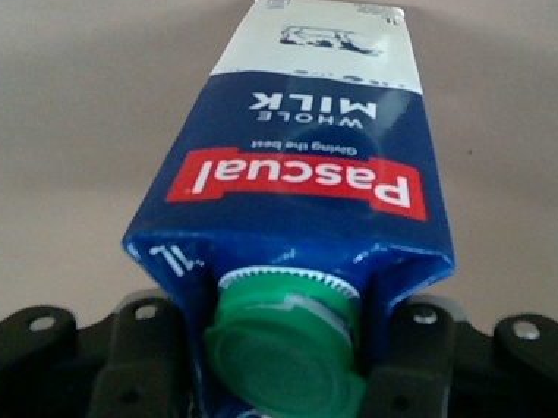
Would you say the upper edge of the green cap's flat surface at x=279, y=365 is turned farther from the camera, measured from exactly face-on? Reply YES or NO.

NO

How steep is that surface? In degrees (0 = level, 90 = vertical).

12 degrees

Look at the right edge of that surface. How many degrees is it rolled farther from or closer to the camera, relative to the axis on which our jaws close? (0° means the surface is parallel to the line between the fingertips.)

closer to the camera by 7 degrees

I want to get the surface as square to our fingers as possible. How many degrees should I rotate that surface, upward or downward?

turn it upward by 22 degrees

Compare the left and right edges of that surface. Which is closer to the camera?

the right edge

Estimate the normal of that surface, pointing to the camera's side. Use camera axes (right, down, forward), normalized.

x=-0.20, y=0.64, z=-0.74

